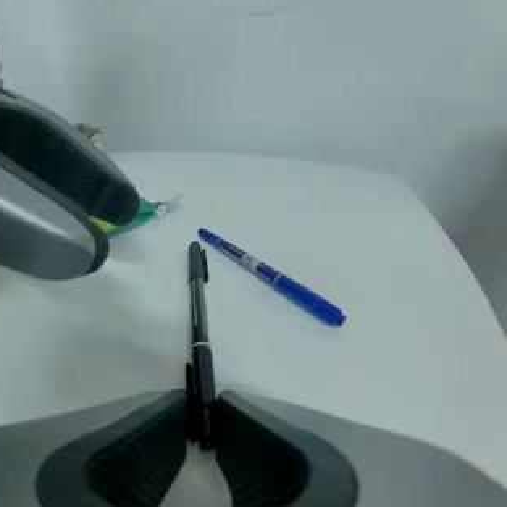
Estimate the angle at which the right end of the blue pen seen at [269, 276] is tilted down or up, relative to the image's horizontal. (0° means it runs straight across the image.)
down by 33 degrees
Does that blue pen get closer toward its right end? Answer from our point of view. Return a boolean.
true
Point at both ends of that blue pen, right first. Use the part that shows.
[343, 324] and [198, 230]
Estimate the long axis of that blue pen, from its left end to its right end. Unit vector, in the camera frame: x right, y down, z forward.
[0.73, 0.44, -0.52]
